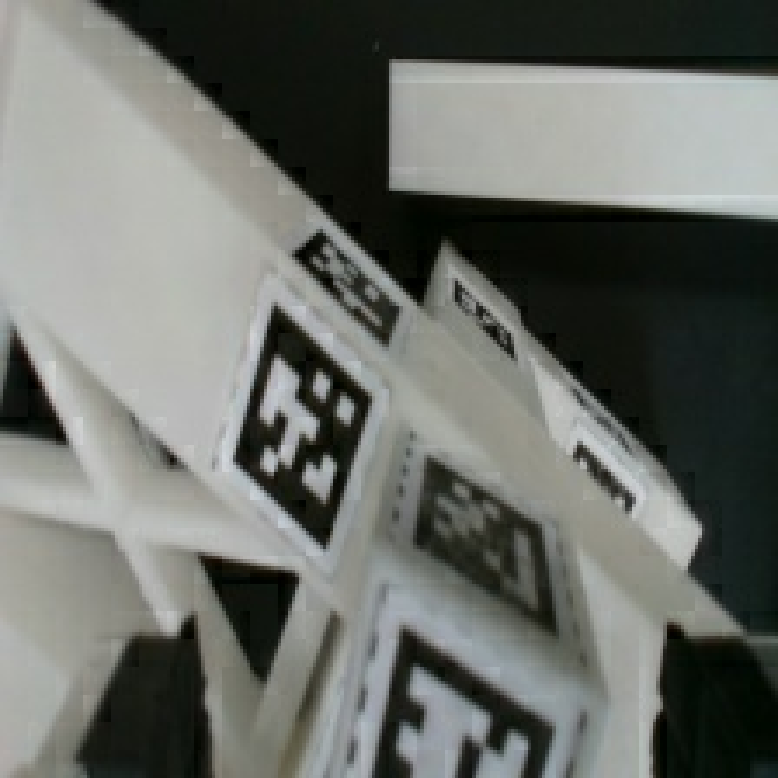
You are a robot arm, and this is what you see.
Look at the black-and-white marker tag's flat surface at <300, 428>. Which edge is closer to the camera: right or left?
Right
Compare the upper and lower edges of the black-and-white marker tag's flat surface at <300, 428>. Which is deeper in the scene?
Lower
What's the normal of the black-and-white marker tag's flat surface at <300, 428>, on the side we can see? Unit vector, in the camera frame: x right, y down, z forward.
[-0.14, 0.26, -0.95]
